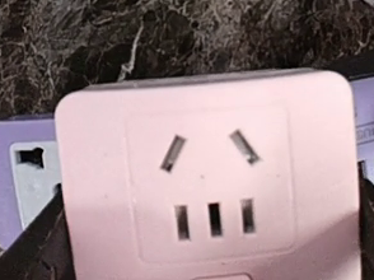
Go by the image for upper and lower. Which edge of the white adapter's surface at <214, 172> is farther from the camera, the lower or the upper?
Lower
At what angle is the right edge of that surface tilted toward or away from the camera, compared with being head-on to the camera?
Away by 4 deg
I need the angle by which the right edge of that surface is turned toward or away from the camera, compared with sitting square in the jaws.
Away by 5 deg
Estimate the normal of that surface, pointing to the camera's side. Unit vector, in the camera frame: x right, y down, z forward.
(0.00, 0.17, -0.99)
